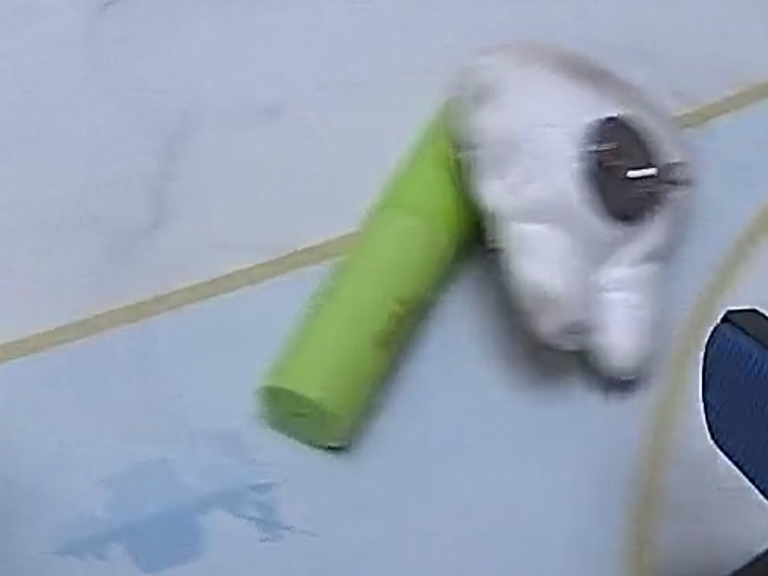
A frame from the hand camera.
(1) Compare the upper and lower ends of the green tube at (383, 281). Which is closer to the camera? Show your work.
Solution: Ends: upper (469, 121); lower (294, 440)
Axis, lower to upper (right, down, forward): [0.42, -0.78, 0.45]
Result: lower
